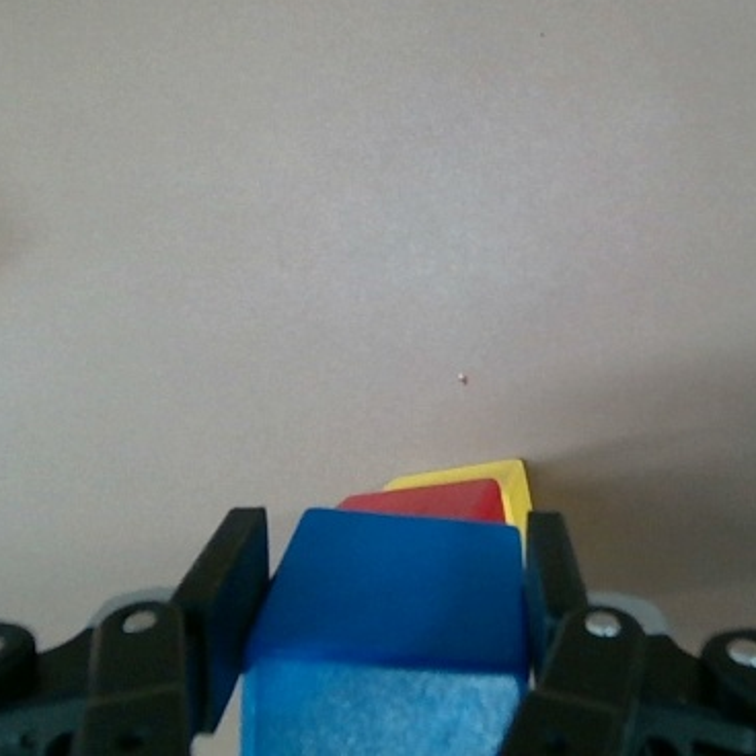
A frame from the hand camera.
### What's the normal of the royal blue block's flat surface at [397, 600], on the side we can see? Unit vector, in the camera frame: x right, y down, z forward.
(-0.04, -0.91, -0.41)

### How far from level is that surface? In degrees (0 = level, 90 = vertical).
72 degrees

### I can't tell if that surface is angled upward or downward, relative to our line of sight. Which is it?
up

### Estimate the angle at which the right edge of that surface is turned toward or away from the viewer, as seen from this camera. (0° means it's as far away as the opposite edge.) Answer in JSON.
{"direction": "toward", "degrees": 3}

